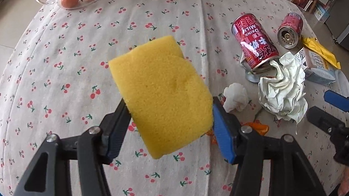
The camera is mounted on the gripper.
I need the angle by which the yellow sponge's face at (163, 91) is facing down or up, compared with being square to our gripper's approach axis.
40 degrees up
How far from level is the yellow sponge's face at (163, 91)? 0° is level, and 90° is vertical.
9 degrees
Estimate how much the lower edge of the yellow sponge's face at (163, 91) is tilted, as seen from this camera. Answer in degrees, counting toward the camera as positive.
13
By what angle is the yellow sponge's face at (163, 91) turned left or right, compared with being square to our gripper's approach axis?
5 degrees right
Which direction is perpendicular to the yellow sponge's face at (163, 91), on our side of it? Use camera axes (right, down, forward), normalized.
x=0.11, y=-0.18, z=-0.98
